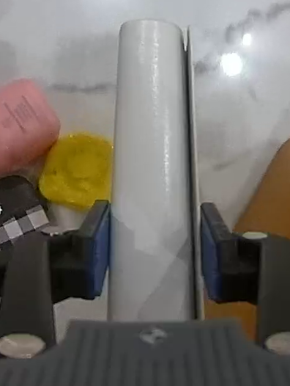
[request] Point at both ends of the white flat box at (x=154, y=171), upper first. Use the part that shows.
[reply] (x=156, y=20) and (x=152, y=321)
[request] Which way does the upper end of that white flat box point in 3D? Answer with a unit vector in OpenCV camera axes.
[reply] (0.02, -0.95, 0.32)
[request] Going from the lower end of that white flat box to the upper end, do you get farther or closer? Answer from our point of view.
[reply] farther
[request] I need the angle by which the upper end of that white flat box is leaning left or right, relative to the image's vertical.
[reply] right by 1°
